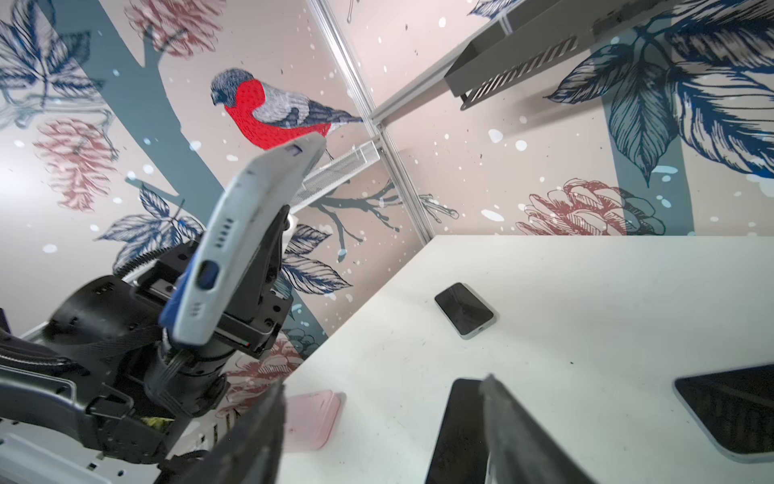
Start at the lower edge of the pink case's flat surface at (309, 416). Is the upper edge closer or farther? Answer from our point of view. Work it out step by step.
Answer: Normal (right, down, forward): x=-0.46, y=-0.82, z=-0.34
Result: Farther.
